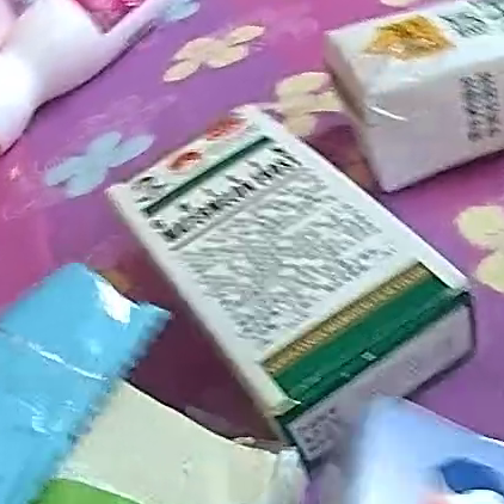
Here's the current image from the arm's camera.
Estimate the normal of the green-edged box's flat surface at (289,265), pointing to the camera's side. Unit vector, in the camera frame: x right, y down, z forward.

[-0.30, -0.68, -0.66]

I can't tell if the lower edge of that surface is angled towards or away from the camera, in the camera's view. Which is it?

towards

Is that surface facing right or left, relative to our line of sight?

left

